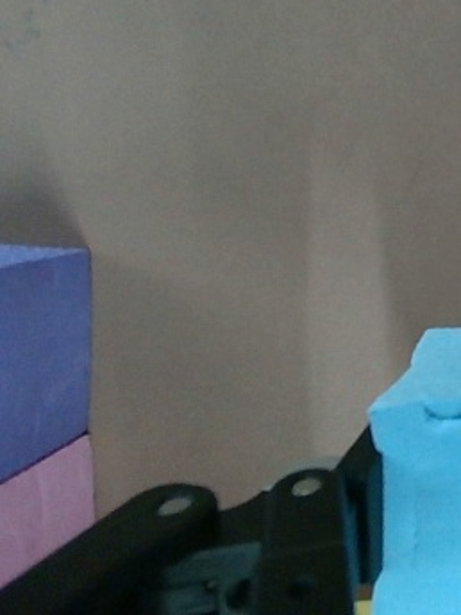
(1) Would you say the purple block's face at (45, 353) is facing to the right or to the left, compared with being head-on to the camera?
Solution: Right.
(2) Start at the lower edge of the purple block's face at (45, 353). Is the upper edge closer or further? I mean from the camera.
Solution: Closer.
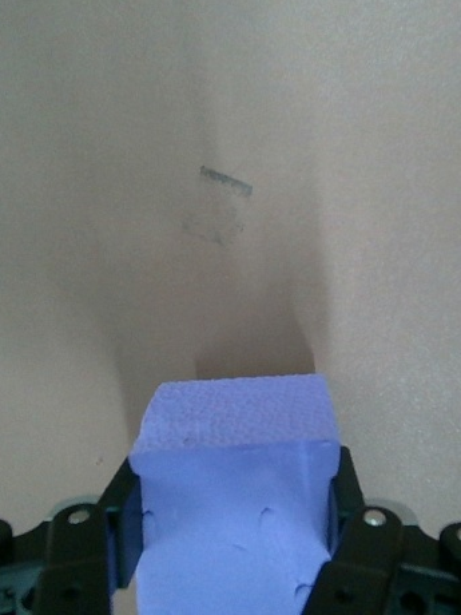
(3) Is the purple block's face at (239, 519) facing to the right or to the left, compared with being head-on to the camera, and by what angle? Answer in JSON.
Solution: {"direction": "left", "degrees": 3}
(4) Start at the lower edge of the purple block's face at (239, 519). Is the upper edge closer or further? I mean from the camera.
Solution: Closer.
